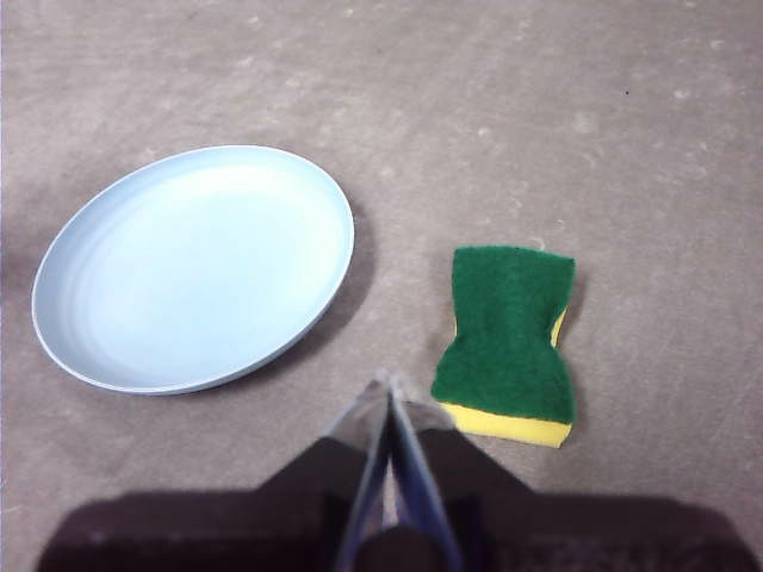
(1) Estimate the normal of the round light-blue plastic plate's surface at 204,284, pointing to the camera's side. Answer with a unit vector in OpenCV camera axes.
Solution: [-0.09, -0.59, -0.80]
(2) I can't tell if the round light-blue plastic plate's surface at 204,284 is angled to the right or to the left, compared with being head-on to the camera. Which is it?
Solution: left
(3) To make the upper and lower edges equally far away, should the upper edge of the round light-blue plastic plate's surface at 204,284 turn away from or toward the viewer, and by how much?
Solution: turn it 39° toward the viewer
